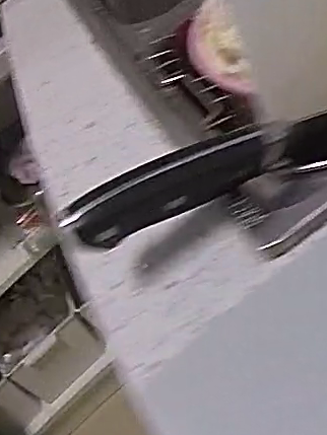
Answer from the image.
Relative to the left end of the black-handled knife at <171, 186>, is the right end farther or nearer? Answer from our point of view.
Farther
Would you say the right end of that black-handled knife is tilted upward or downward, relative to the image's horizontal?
Up
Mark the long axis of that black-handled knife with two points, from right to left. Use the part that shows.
<282, 141> and <63, 236>
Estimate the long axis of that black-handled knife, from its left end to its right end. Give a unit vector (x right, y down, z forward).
x=0.91, y=-0.37, z=0.16
